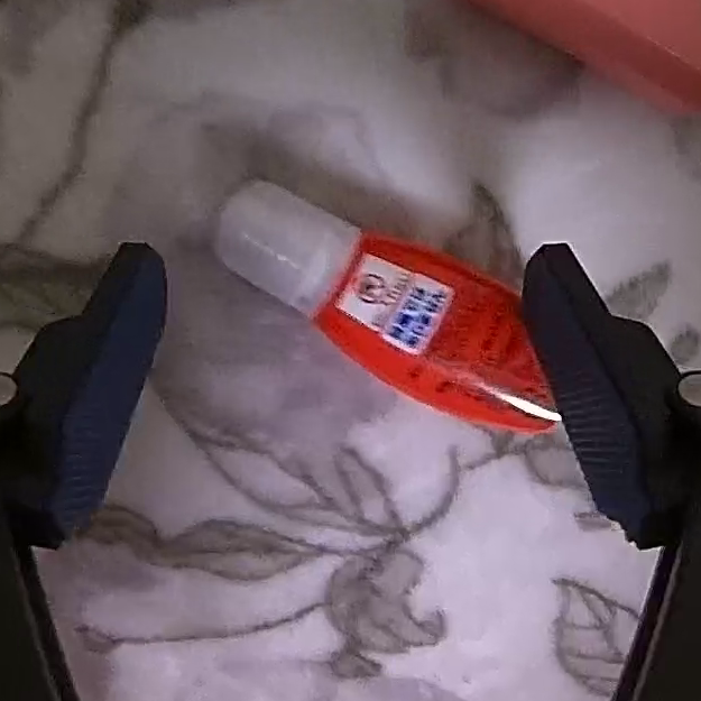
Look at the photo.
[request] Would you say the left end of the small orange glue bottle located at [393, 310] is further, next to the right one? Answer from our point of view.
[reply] No
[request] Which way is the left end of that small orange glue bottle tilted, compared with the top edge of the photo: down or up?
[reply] Up
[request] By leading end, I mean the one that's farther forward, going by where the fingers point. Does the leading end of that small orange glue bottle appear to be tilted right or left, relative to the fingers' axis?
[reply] Left
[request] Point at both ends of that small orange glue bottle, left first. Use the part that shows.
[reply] [228, 198] and [562, 414]
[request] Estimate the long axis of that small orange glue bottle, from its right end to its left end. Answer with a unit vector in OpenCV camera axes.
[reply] x=-0.83, y=-0.55, z=-0.11
